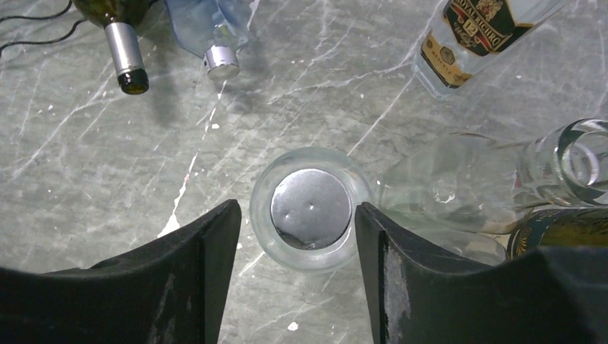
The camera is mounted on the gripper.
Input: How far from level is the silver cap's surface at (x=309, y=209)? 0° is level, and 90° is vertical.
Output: 2°.
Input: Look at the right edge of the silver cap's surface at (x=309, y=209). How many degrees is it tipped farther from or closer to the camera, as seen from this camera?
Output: 0°.
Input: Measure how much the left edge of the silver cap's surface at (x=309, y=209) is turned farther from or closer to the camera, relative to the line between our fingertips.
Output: 1° closer.
